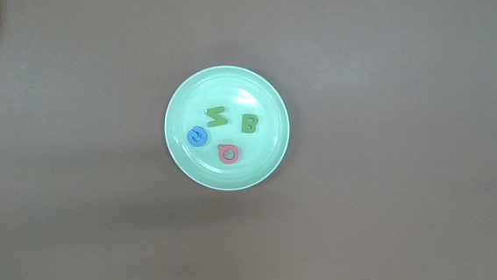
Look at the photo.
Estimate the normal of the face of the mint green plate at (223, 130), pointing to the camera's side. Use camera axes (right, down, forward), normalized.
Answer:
(-0.05, 0.10, -0.99)
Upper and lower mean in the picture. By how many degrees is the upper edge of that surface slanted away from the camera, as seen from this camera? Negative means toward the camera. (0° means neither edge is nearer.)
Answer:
-4
